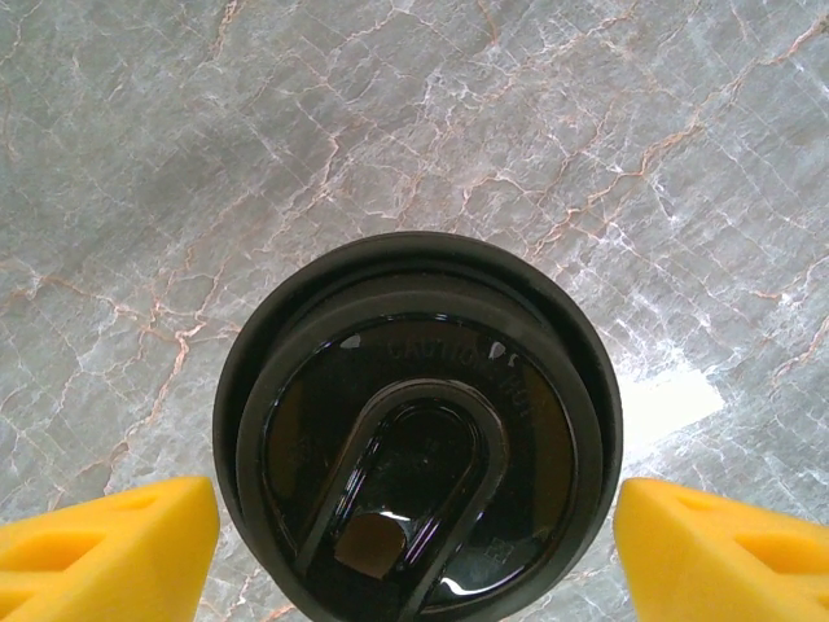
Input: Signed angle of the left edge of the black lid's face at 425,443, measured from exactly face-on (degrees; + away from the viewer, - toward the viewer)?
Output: -3
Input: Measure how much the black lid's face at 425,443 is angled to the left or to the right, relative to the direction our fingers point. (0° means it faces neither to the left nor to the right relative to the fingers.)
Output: 2° right
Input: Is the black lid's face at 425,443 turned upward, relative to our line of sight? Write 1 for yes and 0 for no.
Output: 0
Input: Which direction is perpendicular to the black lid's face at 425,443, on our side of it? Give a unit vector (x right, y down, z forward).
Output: (0.03, 0.22, -0.97)
